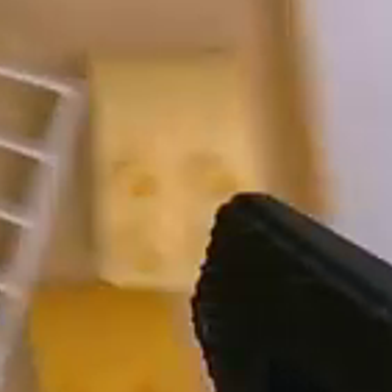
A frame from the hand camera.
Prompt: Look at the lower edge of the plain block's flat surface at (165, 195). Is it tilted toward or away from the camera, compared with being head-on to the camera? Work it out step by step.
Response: Normal (right, down, forward): (0.15, 0.31, -0.94)
Result: Away from the camera

